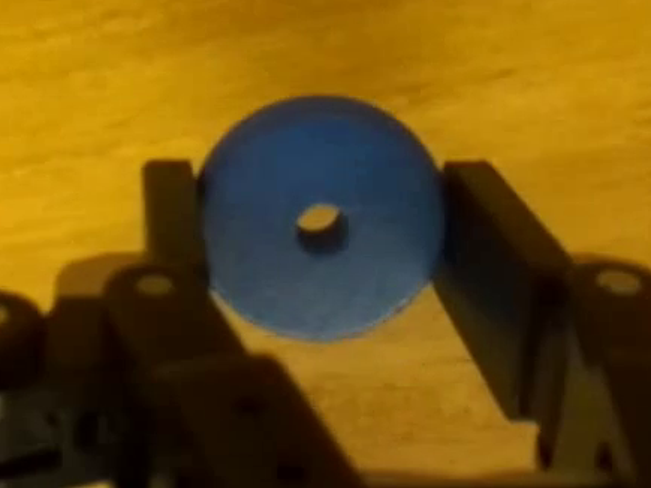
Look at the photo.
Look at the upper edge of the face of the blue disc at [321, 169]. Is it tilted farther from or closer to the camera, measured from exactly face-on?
closer
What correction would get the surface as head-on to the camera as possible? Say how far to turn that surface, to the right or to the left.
turn it 8 degrees left
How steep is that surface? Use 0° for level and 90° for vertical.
13 degrees
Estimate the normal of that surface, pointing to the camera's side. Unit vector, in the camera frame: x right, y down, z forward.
x=0.14, y=0.21, z=-0.97
